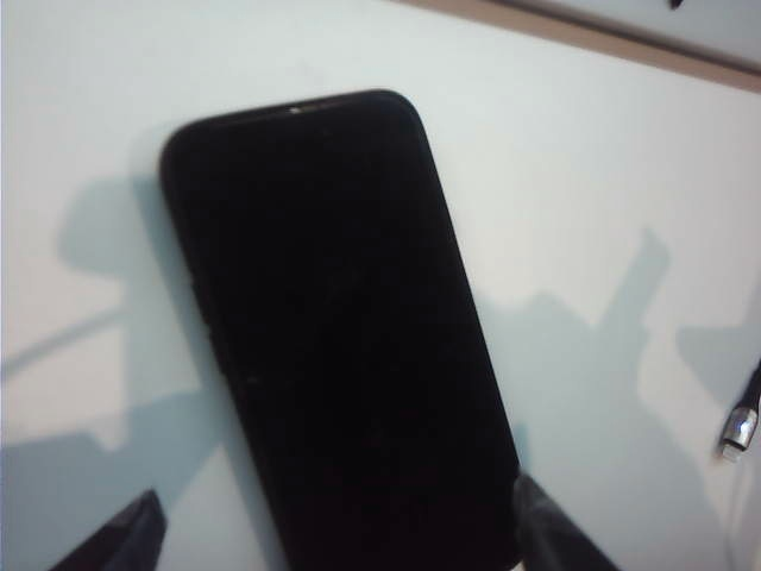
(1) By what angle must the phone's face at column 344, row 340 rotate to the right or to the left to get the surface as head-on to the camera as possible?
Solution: Turn it left by 23°.
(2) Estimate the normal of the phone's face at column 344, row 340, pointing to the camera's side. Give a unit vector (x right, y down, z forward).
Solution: (0.45, -0.03, -0.89)
